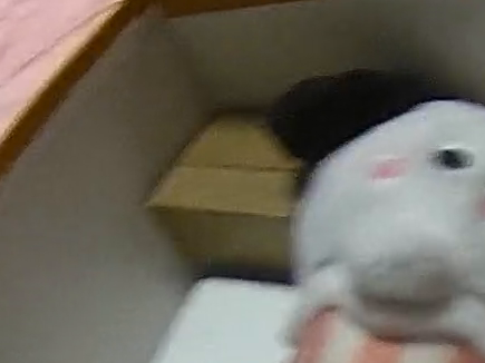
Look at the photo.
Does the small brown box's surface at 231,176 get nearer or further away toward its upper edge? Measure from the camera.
Further away.
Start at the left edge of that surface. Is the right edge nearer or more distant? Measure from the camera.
Nearer.
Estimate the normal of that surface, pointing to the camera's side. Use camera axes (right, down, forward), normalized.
[-0.47, -0.64, -0.61]
